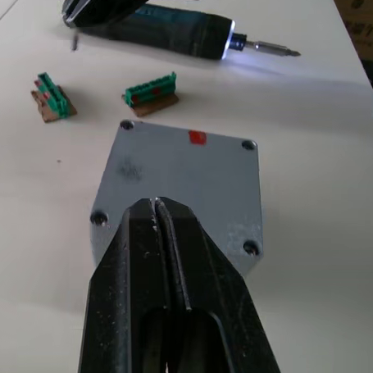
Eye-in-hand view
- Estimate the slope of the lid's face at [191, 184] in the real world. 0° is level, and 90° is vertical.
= 0 deg
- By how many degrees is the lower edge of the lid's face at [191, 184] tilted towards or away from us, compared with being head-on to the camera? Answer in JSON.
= {"direction": "towards", "degrees": 38}
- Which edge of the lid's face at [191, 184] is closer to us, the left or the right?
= left
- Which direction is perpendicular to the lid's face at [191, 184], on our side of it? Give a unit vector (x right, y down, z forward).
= (0.18, -0.59, -0.78)
